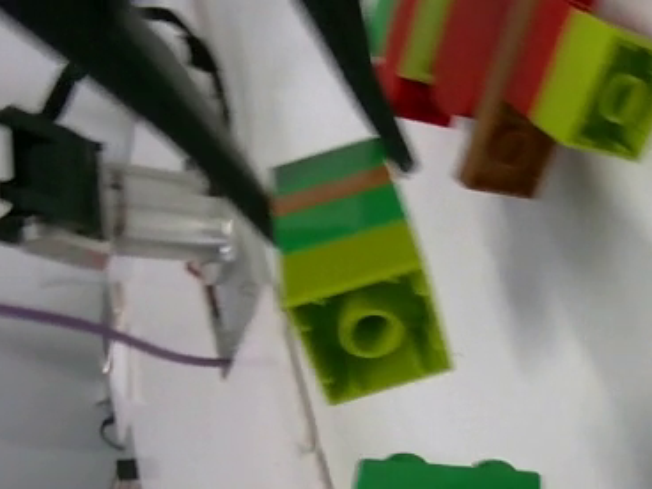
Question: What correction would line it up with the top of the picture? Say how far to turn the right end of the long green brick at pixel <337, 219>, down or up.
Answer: Turn it down by 18 degrees.

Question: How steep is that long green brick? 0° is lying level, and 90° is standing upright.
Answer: 53 degrees.

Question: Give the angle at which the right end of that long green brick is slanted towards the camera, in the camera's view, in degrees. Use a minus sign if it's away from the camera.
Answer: 4

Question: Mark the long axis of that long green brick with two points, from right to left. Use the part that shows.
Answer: <399, 199> and <275, 239>

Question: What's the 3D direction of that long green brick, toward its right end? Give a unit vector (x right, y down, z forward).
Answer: (0.94, -0.32, -0.09)

